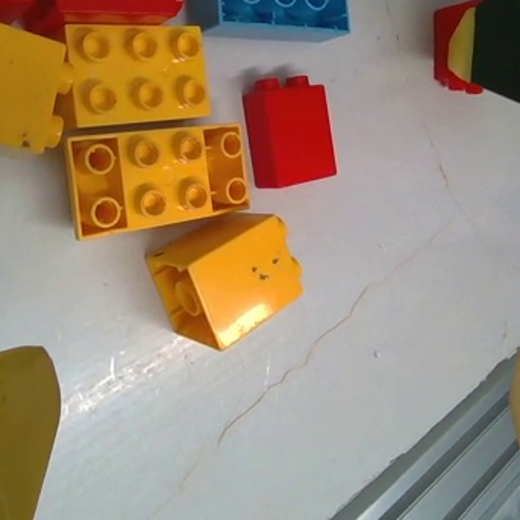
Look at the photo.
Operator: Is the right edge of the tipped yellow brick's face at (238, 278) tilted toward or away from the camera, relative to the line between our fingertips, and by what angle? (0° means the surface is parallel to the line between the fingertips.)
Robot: 38 deg away
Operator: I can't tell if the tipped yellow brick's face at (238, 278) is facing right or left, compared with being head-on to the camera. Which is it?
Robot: right
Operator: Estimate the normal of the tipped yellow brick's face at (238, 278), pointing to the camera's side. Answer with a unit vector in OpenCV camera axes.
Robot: [0.58, 0.08, -0.81]
